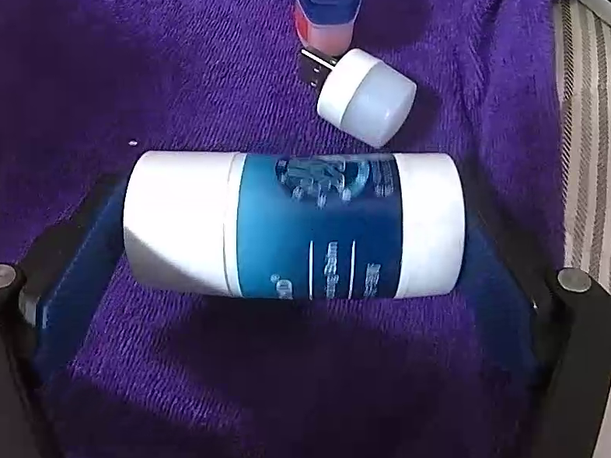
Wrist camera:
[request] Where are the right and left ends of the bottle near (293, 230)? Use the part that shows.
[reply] (464, 231) and (123, 213)
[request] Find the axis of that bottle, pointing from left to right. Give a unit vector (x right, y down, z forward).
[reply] (1.00, 0.05, -0.02)
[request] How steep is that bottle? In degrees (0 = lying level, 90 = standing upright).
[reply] 0°
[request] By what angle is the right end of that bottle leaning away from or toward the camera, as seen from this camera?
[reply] toward by 3°
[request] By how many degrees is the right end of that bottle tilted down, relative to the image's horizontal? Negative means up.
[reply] 3
